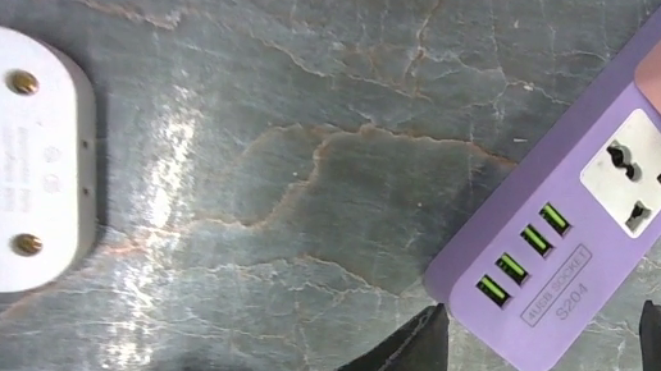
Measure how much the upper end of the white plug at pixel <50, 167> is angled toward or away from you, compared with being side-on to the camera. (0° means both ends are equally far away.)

4 deg toward

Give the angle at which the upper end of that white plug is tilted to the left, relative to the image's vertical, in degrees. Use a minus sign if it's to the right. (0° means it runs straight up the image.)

-2

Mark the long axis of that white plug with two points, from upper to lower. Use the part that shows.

<53, 39> and <46, 291>

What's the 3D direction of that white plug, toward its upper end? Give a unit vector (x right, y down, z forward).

[0.10, -0.99, -0.05]

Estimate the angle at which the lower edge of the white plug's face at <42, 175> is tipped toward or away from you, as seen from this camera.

4 deg away

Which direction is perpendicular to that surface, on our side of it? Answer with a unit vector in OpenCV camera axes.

[0.10, 0.07, -0.99]

